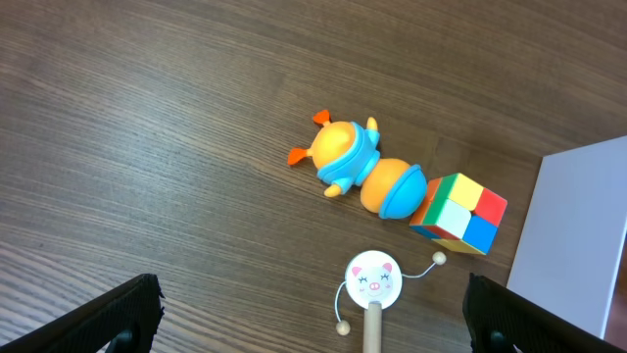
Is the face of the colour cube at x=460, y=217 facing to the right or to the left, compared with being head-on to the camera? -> right
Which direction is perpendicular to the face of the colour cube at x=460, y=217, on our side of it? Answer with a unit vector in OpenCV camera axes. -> x=0.13, y=-0.15, z=-0.98
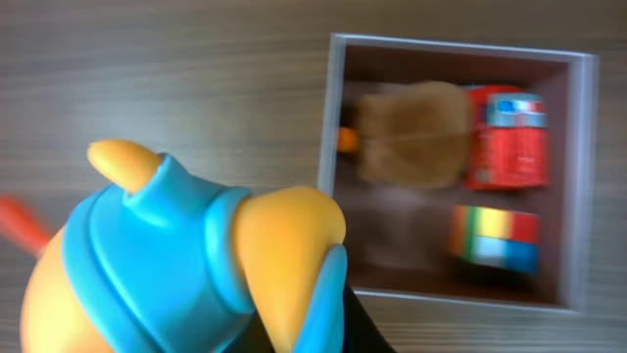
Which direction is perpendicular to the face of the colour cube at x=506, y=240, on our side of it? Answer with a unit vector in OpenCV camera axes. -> x=-0.04, y=-0.09, z=-1.00
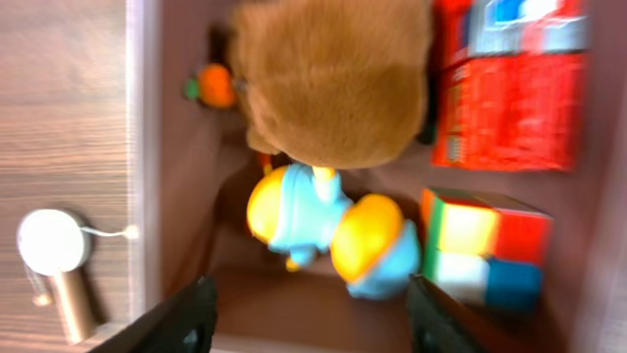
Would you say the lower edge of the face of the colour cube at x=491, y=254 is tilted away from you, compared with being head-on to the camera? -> yes
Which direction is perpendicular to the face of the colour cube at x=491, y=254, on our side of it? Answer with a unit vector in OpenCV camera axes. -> x=-0.13, y=0.13, z=-0.98
